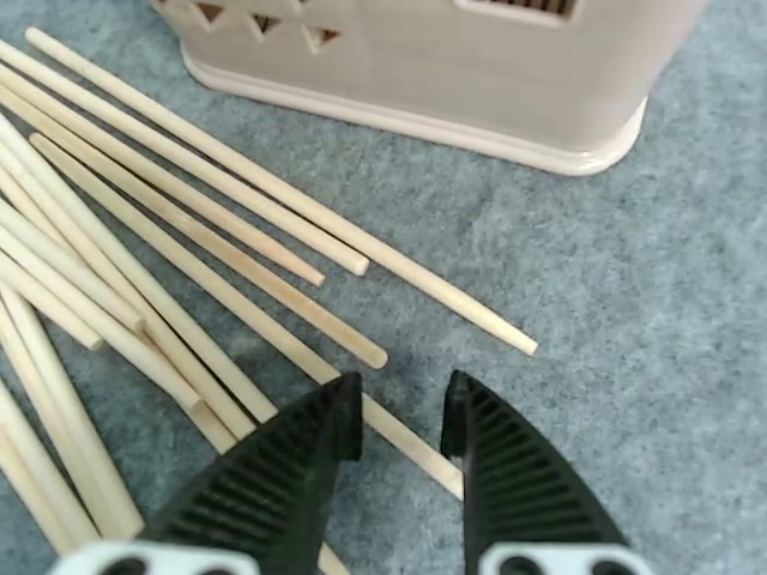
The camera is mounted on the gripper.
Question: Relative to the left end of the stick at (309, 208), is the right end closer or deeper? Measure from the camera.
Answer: closer

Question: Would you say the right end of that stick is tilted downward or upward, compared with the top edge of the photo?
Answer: down

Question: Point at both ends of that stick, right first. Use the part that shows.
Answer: (535, 349) and (26, 31)

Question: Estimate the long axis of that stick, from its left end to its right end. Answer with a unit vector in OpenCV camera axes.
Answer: (0.82, 0.53, -0.22)

